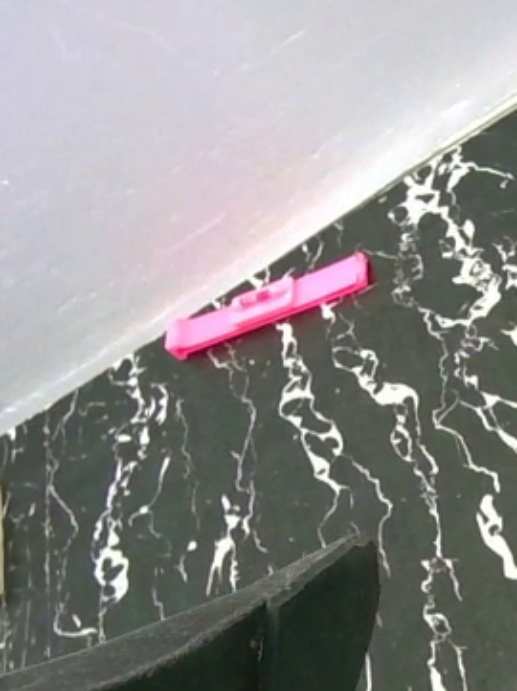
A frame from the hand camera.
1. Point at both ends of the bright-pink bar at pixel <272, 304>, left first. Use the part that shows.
<165, 345> and <371, 266>
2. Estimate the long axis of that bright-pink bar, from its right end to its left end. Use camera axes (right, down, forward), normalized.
[-0.79, 0.34, 0.50]
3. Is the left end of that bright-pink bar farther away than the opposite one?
yes
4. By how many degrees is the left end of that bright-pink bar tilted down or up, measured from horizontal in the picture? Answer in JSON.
{"direction": "down", "degrees": 21}
